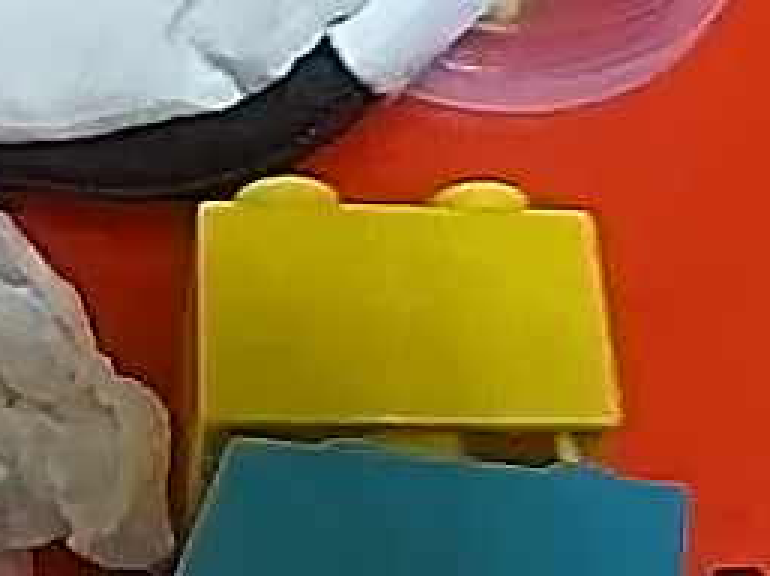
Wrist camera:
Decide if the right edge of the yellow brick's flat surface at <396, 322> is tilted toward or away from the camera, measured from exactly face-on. Away from the camera.
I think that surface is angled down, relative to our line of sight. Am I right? No.
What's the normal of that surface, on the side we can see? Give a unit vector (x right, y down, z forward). [0.13, -0.47, -0.87]
